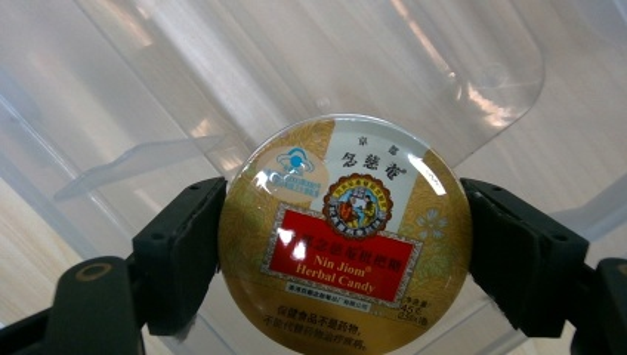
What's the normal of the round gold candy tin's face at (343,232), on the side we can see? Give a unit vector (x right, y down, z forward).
[0.01, 0.11, -0.99]

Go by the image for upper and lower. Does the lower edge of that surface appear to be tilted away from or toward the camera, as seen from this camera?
Away

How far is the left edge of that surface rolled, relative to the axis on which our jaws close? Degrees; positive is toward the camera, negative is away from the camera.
0

